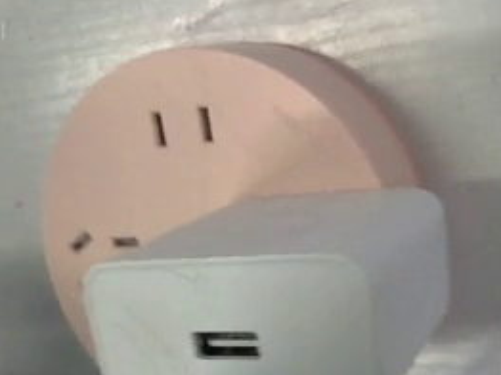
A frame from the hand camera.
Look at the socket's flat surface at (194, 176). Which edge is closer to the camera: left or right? The right edge
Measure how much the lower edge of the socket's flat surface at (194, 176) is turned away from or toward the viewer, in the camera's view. Away from the viewer by 8 degrees
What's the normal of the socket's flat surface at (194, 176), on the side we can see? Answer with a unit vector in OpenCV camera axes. x=-0.39, y=0.13, z=-0.91
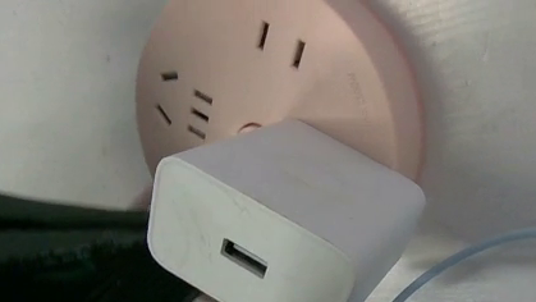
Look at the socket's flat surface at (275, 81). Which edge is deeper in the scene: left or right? The left edge
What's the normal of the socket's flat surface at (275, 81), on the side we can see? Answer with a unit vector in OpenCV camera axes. x=-0.55, y=0.22, z=-0.81
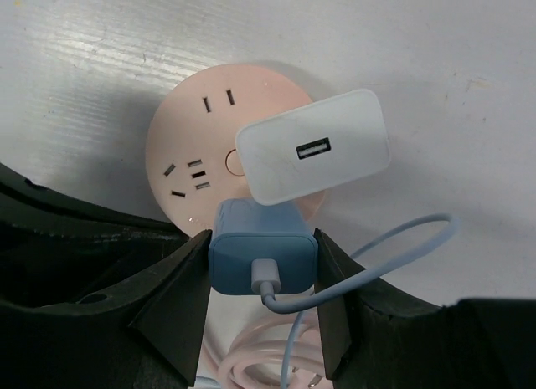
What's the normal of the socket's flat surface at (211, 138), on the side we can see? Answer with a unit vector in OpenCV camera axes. x=-0.04, y=0.19, z=-0.98
